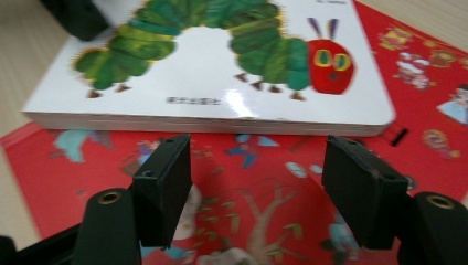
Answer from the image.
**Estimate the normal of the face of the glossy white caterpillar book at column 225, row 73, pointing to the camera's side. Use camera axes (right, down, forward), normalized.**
(0.01, -0.51, -0.86)

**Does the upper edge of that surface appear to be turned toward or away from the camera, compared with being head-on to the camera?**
Away from the camera

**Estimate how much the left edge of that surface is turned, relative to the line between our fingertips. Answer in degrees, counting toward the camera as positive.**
0

